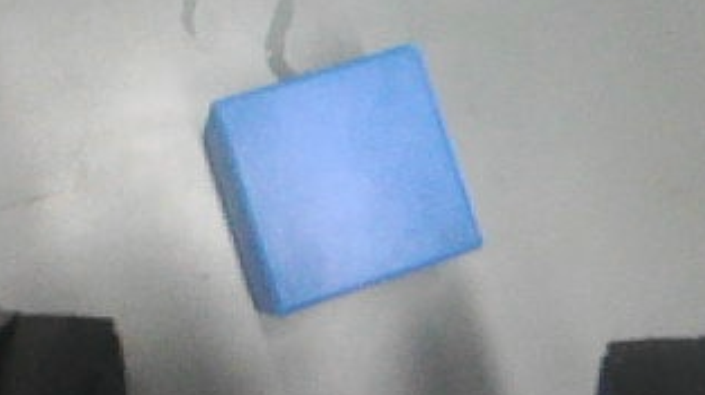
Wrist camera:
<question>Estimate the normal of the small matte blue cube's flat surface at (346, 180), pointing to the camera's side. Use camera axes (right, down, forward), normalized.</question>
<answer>x=0.16, y=-0.10, z=-0.98</answer>
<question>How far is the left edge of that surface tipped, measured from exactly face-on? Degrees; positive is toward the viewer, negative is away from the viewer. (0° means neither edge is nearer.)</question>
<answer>9</answer>
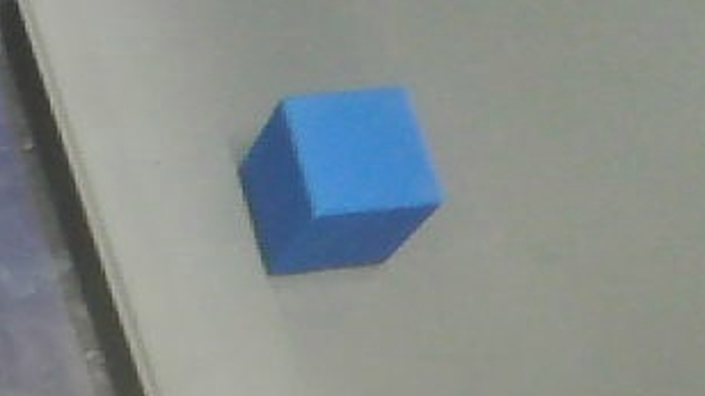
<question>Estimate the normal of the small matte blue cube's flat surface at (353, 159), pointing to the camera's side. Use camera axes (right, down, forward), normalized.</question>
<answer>x=0.34, y=-0.49, z=-0.80</answer>
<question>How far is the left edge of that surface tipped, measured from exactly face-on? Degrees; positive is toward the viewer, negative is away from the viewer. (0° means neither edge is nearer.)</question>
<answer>23</answer>
